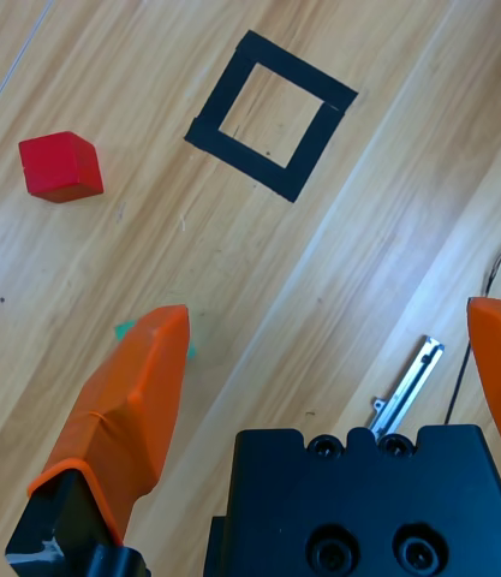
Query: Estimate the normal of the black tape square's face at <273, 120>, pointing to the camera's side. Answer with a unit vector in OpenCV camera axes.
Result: (-0.14, 0.00, -0.99)
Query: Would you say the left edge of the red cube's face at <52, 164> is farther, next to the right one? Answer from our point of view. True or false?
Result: true
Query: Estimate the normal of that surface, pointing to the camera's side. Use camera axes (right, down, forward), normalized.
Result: (-0.15, 0.02, -0.99)
